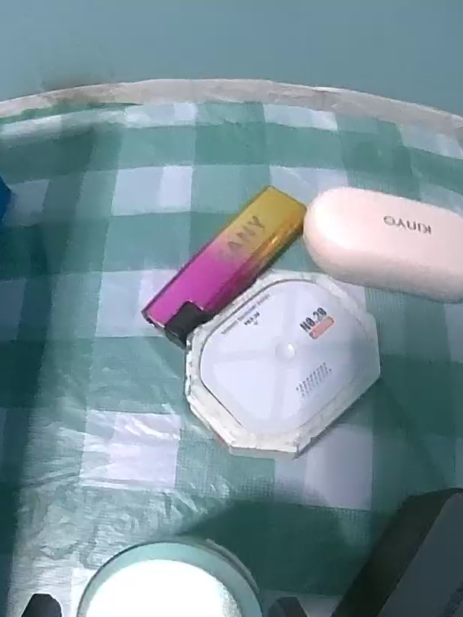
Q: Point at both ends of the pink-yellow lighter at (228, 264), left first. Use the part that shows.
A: (160, 333) and (298, 198)
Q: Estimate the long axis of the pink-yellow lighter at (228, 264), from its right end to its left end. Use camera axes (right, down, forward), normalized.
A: x=-0.64, y=0.68, z=-0.35
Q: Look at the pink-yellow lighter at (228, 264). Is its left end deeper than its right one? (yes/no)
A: No
